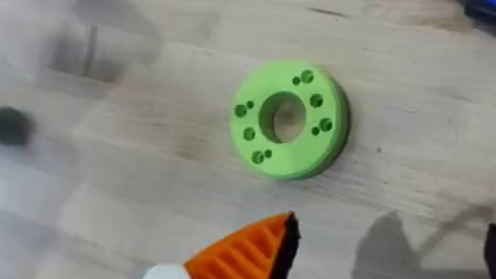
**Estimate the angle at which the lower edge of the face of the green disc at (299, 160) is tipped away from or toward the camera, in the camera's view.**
toward by 8 degrees

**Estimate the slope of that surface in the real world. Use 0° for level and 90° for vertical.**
0 degrees

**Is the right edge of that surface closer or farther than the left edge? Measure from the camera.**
closer

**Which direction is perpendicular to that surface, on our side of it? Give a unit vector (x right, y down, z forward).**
[-0.51, -0.16, -0.84]

